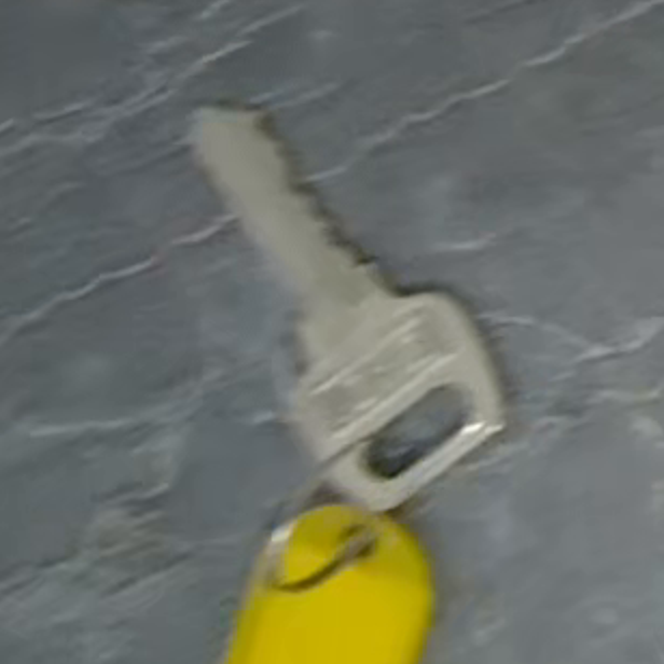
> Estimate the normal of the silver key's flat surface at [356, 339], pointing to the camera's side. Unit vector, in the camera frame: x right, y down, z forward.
(-0.61, 0.22, -0.76)
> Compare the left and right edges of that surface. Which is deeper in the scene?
The left edge.
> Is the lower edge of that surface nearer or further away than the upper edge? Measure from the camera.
Further away.
